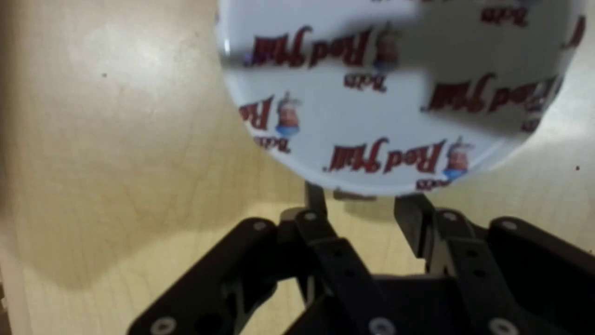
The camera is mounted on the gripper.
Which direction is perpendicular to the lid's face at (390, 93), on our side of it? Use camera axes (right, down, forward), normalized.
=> [-0.09, 0.32, -0.94]
